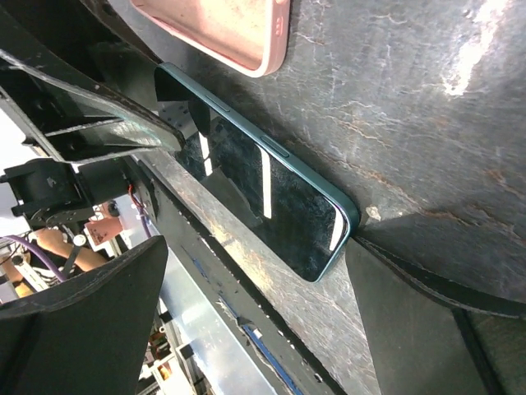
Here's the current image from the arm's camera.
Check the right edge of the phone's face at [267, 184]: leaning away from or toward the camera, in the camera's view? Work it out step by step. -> Normal (right, down, forward): (-0.74, 0.43, -0.52)
Result: Toward.
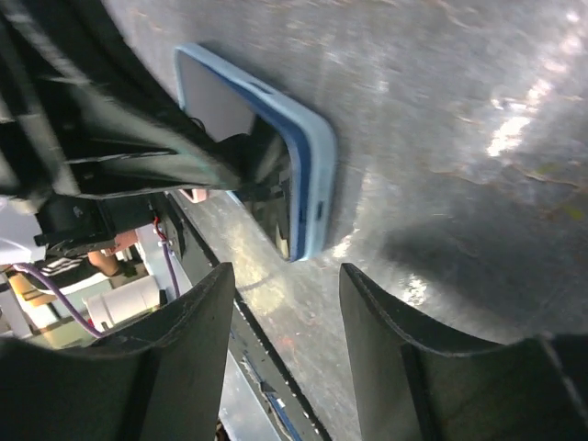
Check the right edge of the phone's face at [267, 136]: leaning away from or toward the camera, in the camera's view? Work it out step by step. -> Normal (right, down, forward): (-0.84, 0.30, -0.44)
Result: Toward.
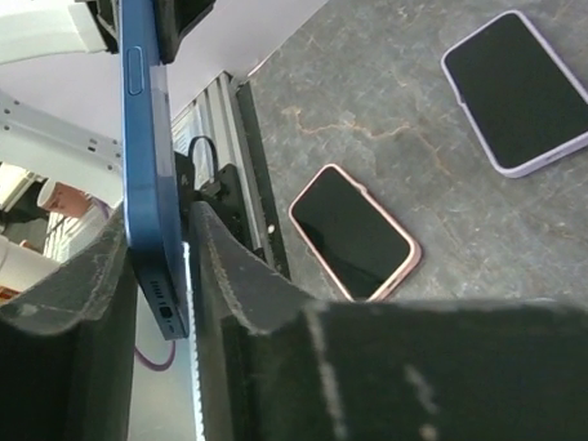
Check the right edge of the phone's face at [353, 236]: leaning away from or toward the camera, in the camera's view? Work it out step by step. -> Normal (right, down, forward): (-0.66, -0.37, -0.66)
Result: Toward.
